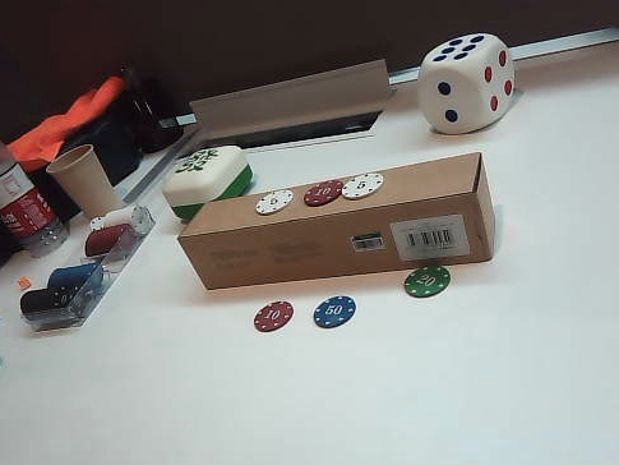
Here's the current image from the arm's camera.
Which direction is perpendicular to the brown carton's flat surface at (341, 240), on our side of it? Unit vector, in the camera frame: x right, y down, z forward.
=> (-0.30, 0.55, -0.78)
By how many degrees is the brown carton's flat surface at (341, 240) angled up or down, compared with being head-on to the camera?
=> 36° down
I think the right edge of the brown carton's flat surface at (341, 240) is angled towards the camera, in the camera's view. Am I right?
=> Yes
